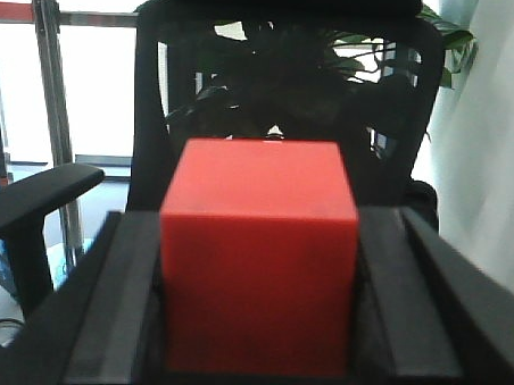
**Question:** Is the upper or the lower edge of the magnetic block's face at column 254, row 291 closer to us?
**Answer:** Upper

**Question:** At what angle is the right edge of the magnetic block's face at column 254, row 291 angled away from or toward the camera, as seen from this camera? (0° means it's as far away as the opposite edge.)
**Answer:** 3° away

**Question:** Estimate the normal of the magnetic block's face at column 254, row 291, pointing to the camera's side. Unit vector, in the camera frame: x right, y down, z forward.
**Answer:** [0.04, 0.47, -0.88]

